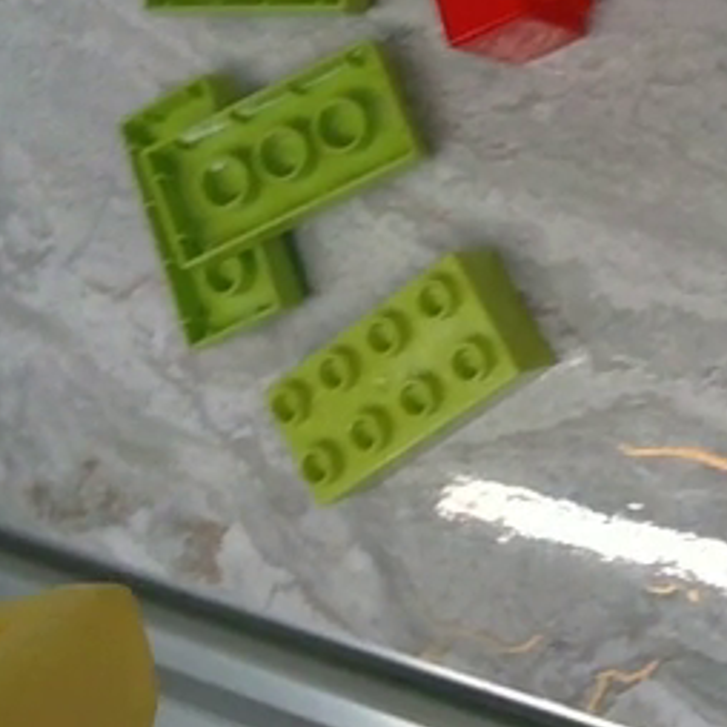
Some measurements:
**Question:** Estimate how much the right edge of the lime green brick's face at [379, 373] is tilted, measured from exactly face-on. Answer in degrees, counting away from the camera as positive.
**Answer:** -36

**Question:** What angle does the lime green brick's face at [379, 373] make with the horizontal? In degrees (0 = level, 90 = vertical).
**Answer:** 1 deg

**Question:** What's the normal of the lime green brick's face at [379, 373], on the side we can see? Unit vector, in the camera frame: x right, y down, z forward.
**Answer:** [-0.60, 0.10, -0.79]

